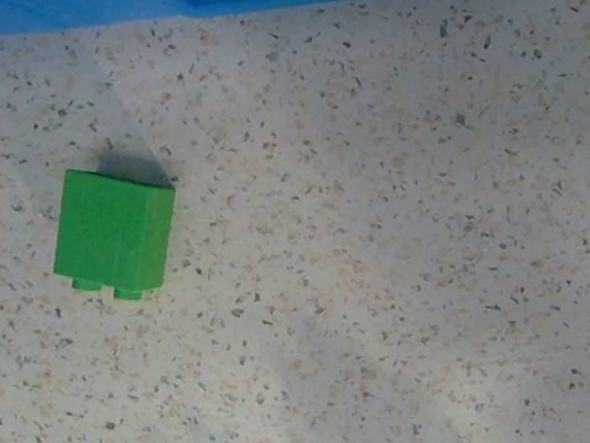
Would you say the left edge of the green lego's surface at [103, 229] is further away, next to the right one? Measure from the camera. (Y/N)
Y
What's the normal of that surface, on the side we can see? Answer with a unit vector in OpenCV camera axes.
[-0.35, -0.01, -0.93]
